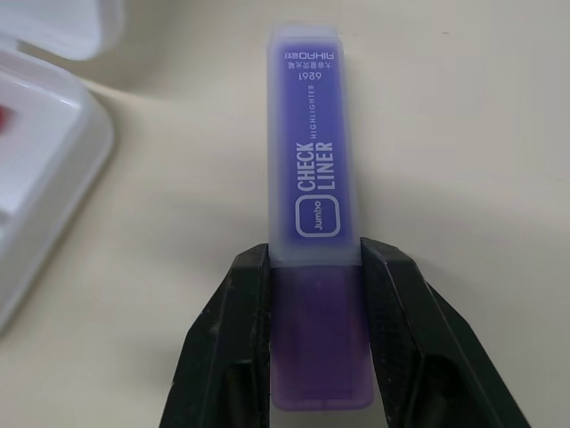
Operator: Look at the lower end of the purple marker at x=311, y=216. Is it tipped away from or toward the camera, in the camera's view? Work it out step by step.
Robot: Ends: lower x=321, y=409; upper x=301, y=24
Axis, upper to lower (right, down, forward): (0.03, 0.97, -0.23)
Result: Toward
